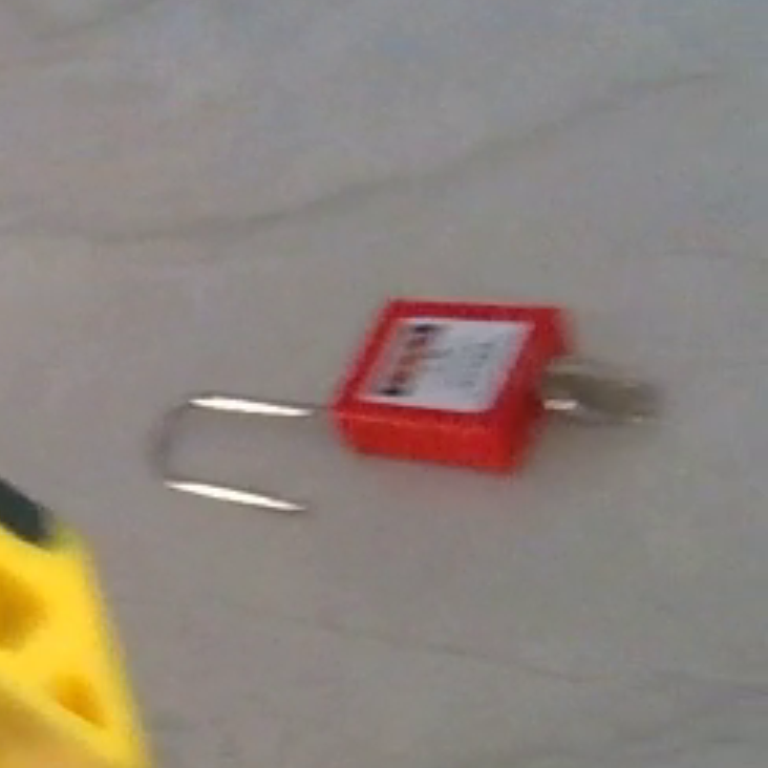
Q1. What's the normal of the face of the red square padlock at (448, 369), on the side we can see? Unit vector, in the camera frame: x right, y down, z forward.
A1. x=-0.28, y=-0.57, z=-0.77

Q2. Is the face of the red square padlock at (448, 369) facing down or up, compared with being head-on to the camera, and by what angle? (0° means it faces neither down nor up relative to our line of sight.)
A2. up by 37°

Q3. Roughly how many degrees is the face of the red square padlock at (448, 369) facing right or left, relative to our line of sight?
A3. left by 18°

